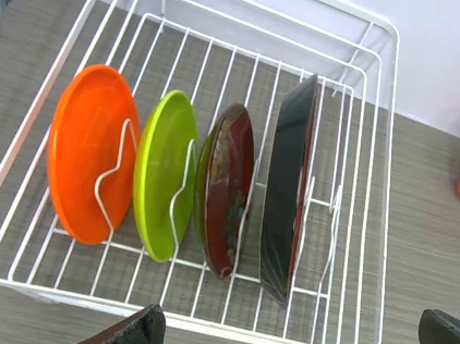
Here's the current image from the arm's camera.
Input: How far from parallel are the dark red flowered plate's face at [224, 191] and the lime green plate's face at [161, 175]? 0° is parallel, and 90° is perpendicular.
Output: 7°
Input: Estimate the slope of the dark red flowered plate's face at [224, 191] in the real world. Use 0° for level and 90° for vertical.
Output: 69°
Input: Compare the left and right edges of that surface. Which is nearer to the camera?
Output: the left edge
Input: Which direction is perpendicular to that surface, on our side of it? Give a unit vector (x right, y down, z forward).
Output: [0.96, 0.07, -0.28]
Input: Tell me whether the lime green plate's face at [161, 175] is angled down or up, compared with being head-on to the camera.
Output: down
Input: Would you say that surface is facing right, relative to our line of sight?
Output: yes
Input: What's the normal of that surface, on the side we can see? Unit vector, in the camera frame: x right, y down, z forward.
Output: [0.98, 0.12, -0.18]
